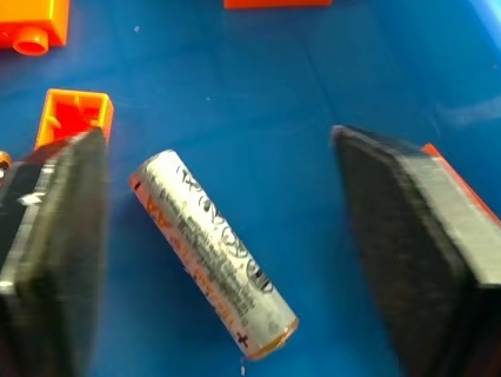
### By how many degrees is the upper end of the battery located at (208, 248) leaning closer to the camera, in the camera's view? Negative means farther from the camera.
3

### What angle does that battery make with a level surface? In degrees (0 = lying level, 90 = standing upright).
4°.

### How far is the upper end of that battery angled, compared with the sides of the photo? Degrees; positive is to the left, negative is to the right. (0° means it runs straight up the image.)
34

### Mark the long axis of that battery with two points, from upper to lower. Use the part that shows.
(148, 159) and (276, 349)

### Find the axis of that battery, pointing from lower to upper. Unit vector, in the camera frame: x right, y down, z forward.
x=-0.58, y=-0.81, z=0.00

